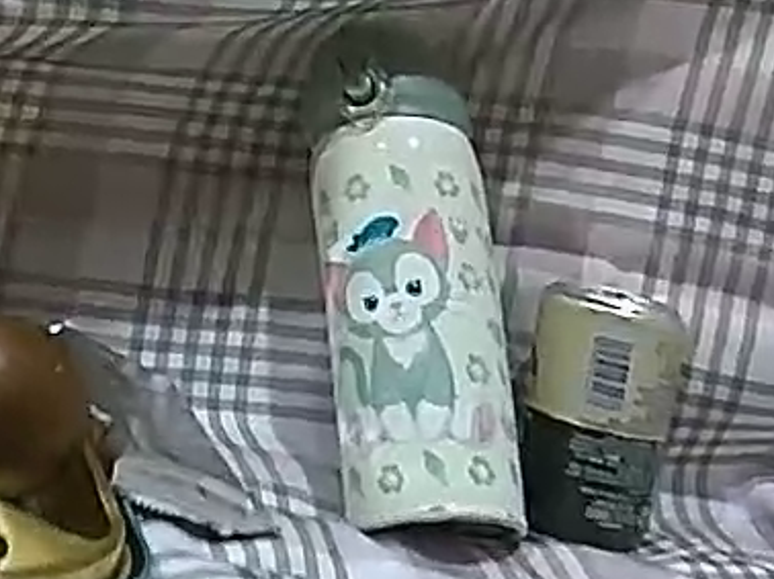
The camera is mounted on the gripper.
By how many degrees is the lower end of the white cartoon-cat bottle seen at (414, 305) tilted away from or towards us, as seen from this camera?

towards us by 23°

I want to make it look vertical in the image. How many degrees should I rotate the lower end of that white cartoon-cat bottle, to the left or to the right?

turn it to the left by 8°

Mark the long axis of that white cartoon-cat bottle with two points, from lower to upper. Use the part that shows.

(442, 537) and (375, 76)

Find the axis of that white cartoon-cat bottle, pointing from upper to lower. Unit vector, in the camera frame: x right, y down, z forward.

[0.10, 0.92, -0.39]

